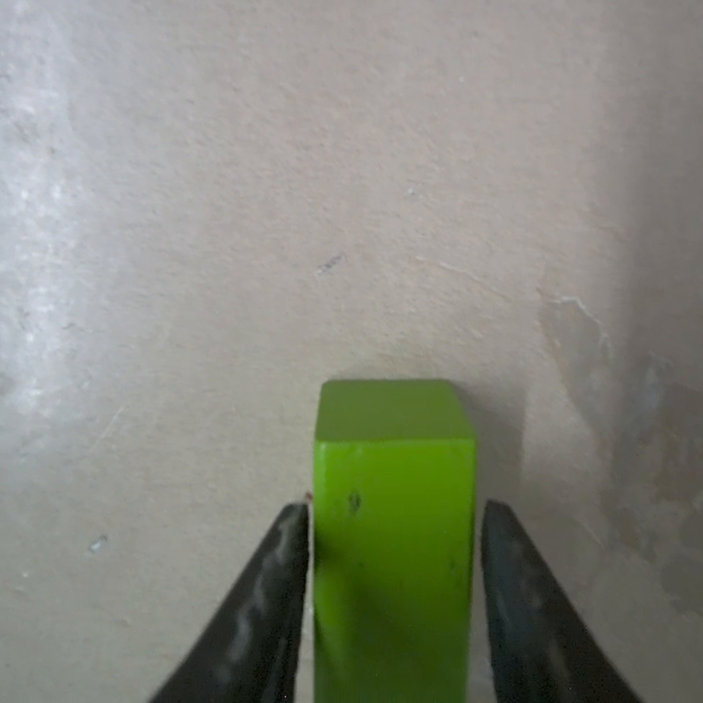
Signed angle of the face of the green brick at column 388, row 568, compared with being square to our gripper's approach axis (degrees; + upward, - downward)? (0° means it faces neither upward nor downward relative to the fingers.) 21
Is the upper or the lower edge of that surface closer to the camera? Upper
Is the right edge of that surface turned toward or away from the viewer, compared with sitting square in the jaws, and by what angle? Away by 4 degrees
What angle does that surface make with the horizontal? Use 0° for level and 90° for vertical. 2 degrees
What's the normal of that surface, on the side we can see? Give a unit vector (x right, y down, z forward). (0.00, 0.26, -0.97)
